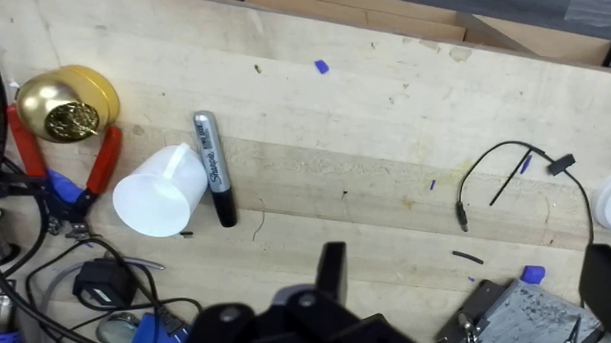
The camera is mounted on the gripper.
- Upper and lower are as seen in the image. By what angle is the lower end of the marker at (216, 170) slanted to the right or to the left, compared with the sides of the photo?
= to the right by 14 deg
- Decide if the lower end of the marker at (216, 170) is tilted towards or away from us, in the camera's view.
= away from us
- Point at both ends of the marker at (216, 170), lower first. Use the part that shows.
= (230, 227) and (201, 110)
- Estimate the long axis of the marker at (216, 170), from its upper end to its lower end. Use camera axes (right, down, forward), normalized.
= (0.12, 0.91, 0.41)
